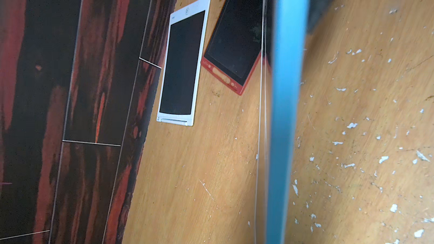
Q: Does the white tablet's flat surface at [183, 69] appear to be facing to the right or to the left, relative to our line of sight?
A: To the left.
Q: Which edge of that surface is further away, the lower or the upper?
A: The upper edge.
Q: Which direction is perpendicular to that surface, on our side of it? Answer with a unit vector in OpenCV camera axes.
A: [-0.74, -0.19, -0.64]
